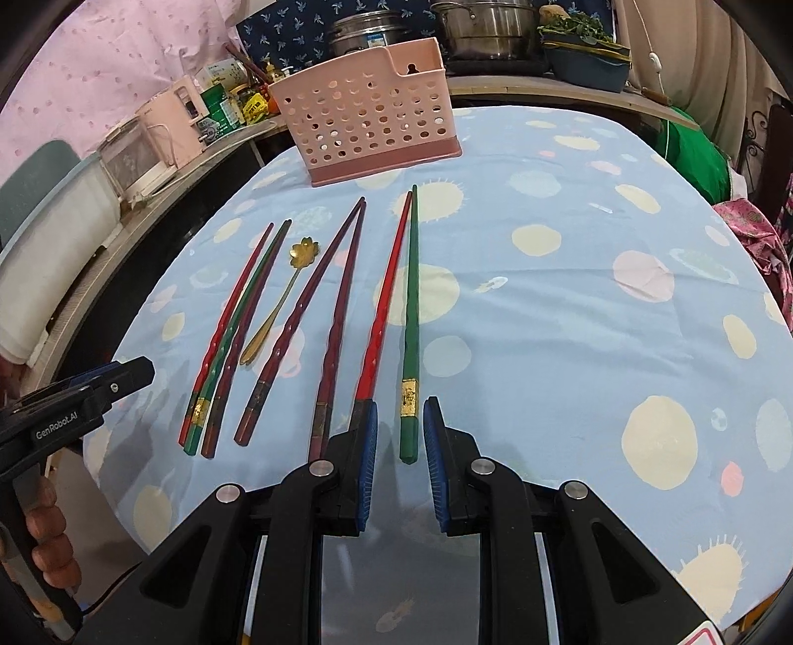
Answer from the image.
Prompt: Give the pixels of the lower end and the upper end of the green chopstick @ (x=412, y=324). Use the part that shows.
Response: (x=407, y=464) and (x=414, y=184)

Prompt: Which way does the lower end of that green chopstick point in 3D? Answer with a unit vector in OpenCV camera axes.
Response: x=-0.05, y=0.78, z=-0.62

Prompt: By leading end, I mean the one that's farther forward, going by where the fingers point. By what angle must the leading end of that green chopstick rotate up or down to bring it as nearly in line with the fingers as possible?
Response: Turn it down by 39 degrees.

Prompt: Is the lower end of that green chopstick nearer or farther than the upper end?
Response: Nearer.

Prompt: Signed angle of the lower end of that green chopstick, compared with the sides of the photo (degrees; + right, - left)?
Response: -1

